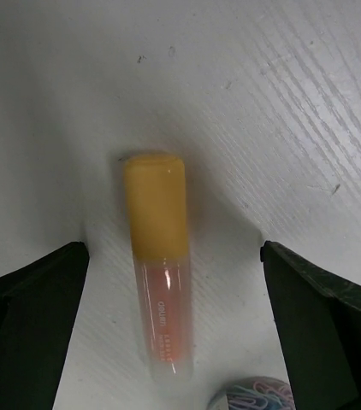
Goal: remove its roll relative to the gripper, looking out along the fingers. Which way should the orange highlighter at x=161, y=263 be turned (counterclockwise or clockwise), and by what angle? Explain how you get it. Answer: Ends: upper x=150, y=154; lower x=174, y=382
Axis, lower to upper (right, down, forward): [-0.06, -0.89, -0.45]
Fingers: [0.01, -0.77, 0.64]
Result: Turn it clockwise by 2 degrees
